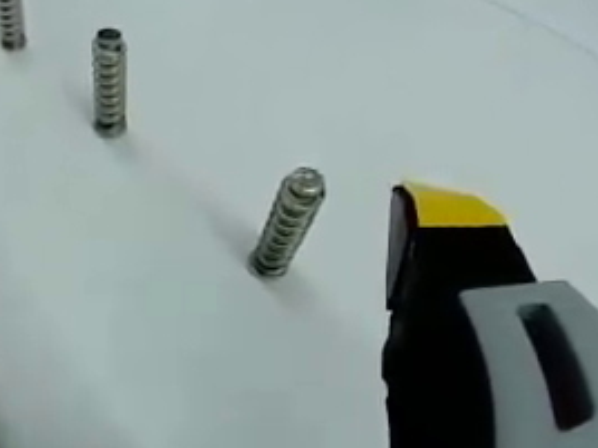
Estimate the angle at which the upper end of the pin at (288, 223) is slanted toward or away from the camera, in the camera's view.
Toward by 50°
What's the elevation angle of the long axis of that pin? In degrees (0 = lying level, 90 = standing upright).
87°
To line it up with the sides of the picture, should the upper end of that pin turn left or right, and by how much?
Turn it left by 24°
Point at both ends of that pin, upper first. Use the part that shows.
(311, 168) and (262, 277)
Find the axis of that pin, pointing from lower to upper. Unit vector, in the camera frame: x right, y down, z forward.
[0.26, -0.61, -0.75]
